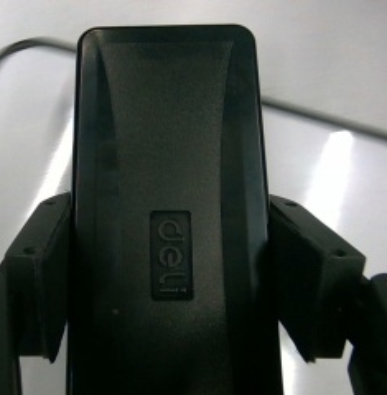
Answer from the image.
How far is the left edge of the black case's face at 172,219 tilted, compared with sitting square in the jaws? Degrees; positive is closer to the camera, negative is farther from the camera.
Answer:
-2
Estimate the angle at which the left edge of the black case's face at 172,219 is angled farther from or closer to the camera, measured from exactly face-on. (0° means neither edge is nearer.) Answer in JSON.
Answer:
{"direction": "closer", "degrees": 4}
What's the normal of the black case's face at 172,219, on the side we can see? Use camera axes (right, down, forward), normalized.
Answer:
x=0.12, y=-0.17, z=-0.98
